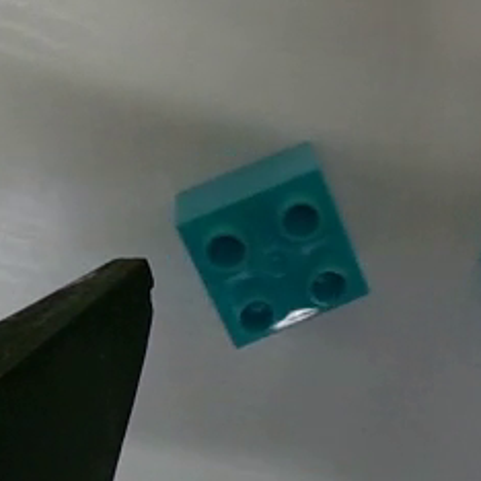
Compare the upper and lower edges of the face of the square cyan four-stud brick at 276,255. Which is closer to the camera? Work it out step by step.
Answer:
Normal (right, down, forward): x=0.07, y=0.35, z=-0.93
Result: Upper
